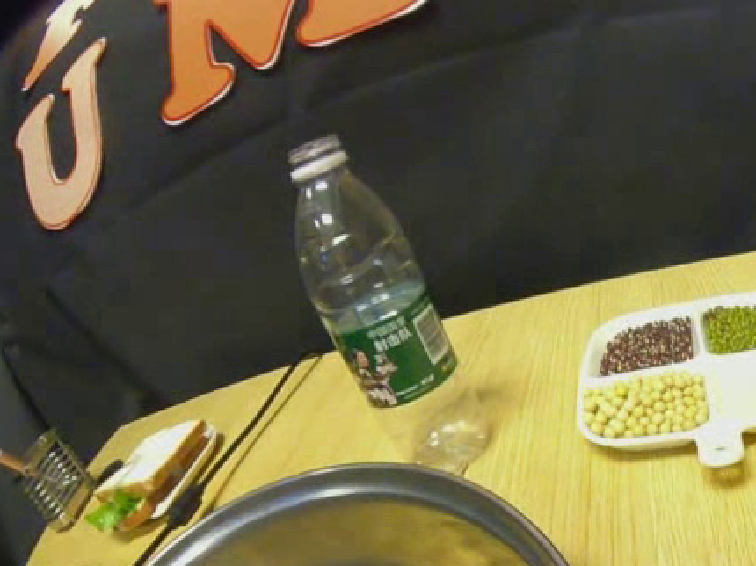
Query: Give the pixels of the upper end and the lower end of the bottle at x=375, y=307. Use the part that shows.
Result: x=313, y=140 and x=460, y=470
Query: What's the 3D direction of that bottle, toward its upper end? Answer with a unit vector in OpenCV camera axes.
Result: x=-0.38, y=-0.92, z=-0.09
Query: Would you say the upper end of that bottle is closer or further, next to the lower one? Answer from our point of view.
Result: Closer
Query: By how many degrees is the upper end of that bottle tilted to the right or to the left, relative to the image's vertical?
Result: 24° left
